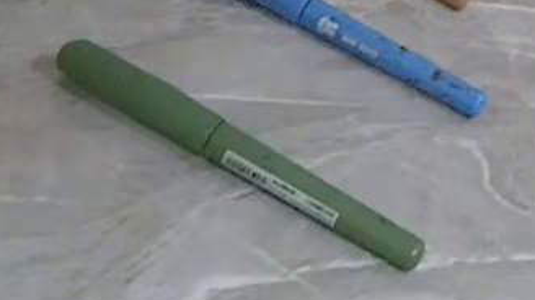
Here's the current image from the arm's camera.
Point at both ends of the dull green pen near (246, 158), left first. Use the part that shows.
(60, 49) and (420, 258)
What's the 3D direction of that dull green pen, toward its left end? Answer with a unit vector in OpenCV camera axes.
(-0.83, -0.50, 0.23)
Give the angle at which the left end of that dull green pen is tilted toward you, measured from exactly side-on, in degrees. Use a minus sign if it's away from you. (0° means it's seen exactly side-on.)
-14
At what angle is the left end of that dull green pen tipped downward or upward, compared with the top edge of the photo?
Up by 30 degrees.
